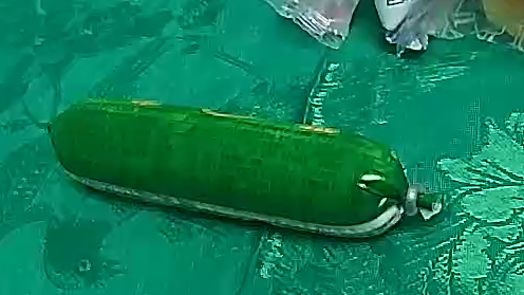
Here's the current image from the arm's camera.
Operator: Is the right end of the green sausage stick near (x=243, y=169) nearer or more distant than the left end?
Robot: Nearer.
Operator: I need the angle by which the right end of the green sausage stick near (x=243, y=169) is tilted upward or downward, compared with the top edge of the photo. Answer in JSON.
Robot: {"direction": "down", "degrees": 11}
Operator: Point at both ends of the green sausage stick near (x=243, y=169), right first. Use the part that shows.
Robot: (x=440, y=210) and (x=48, y=133)
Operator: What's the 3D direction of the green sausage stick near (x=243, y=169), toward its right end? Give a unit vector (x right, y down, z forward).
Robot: (0.88, 0.17, -0.45)
